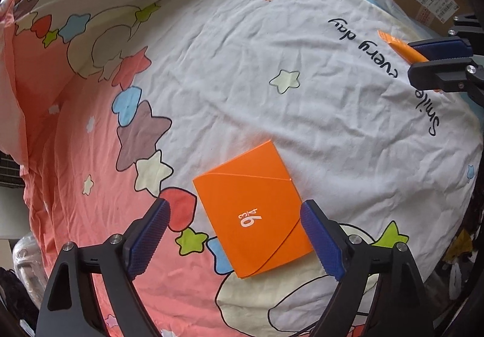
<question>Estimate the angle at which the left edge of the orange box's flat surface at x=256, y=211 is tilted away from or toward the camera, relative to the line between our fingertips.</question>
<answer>14° away.</answer>
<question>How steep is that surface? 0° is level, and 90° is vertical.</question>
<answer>0°.</answer>
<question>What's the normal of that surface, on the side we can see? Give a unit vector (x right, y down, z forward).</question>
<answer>(-0.19, -0.08, -0.98)</answer>
